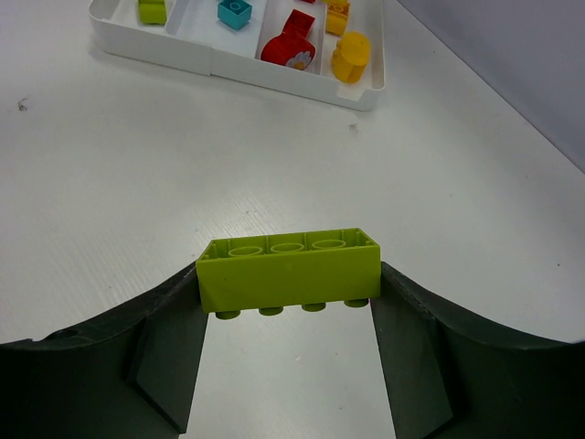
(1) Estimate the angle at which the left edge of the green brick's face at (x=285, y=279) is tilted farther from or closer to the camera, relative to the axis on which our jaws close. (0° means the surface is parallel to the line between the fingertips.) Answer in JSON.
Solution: {"direction": "closer", "degrees": 4}
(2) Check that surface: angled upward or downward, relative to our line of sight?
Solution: down
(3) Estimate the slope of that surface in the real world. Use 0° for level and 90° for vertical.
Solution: 40°
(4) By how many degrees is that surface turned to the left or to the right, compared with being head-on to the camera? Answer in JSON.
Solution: {"direction": "right", "degrees": 2}
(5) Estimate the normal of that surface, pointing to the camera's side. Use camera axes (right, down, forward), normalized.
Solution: [0.05, 0.22, -0.97]
